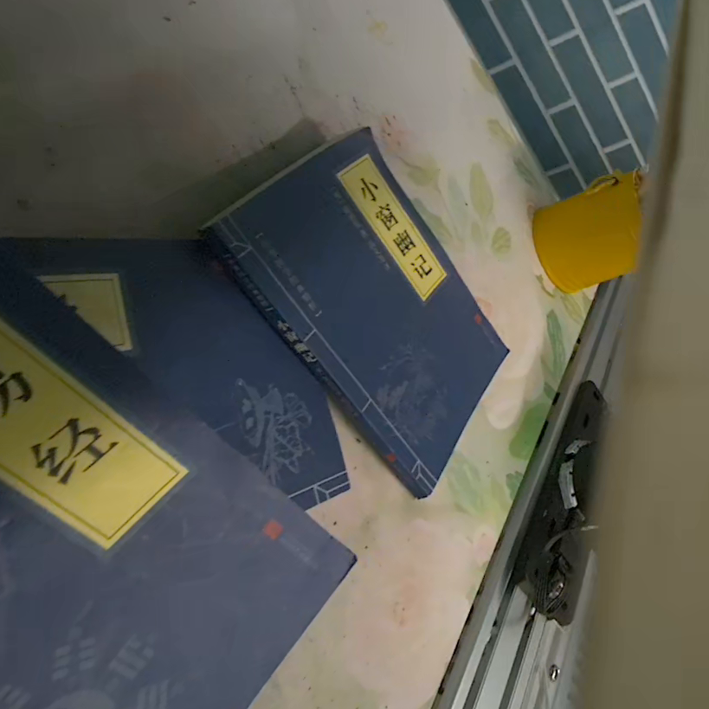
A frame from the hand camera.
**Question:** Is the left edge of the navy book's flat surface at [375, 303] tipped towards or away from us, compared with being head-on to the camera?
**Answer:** towards

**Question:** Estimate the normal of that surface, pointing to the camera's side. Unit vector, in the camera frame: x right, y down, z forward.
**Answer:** (0.68, -0.20, -0.70)

